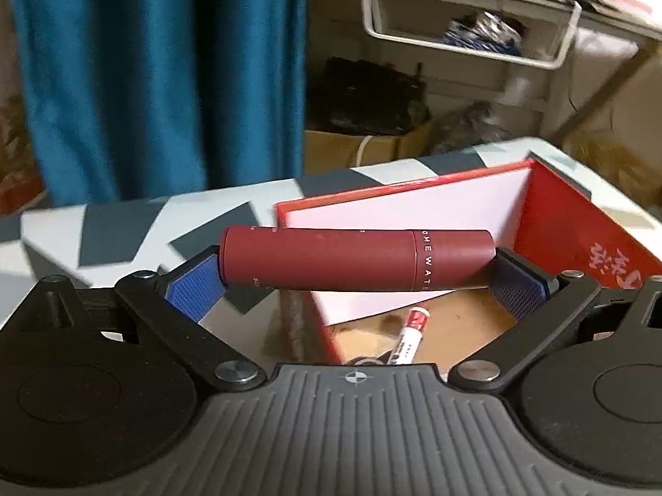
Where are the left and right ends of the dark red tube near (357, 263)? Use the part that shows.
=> (218, 254) and (496, 263)
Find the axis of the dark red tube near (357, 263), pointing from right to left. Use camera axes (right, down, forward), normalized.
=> [-1.00, -0.04, 0.03]
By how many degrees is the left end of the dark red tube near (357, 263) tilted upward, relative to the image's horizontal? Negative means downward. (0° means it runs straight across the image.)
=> 2
